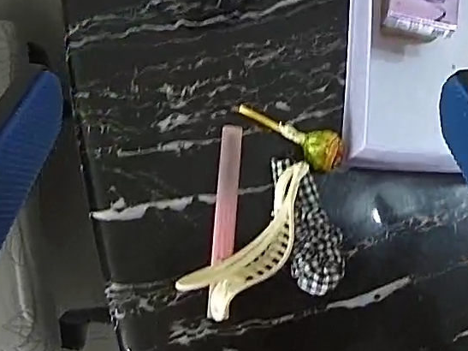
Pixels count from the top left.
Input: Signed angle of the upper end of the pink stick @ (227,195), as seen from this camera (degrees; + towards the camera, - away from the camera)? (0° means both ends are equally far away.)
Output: -11
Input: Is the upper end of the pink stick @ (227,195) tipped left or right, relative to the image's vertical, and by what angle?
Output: 4° right
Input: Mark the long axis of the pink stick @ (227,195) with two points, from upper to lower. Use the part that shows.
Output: (232,125) and (221,265)
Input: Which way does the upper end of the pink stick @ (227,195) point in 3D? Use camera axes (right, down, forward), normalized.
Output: (0.07, -0.97, 0.23)
